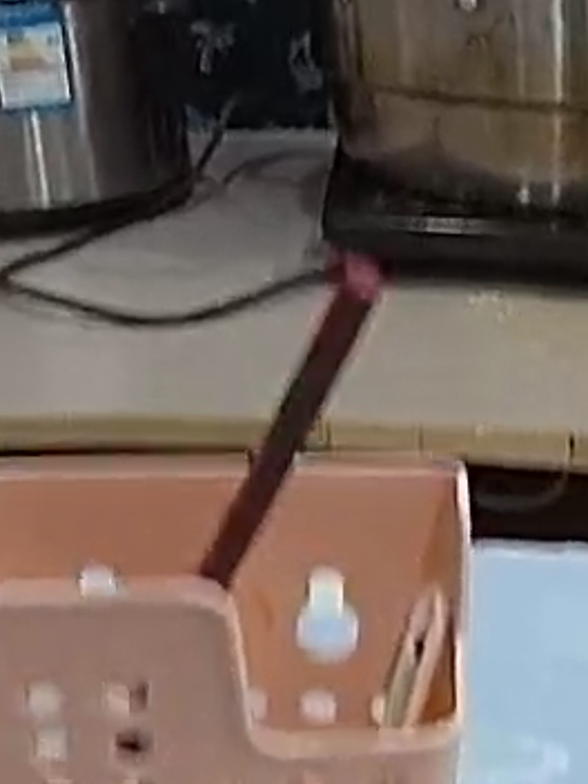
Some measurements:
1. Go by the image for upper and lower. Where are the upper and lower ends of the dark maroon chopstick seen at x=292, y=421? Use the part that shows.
x=371, y=260 and x=211, y=583
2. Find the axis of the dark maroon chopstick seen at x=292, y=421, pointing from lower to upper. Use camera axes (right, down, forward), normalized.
x=0.42, y=-0.83, z=-0.36
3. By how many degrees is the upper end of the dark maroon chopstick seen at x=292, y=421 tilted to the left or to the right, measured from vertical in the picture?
Right by 26 degrees.
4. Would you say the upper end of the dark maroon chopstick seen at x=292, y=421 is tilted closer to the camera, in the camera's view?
Yes.
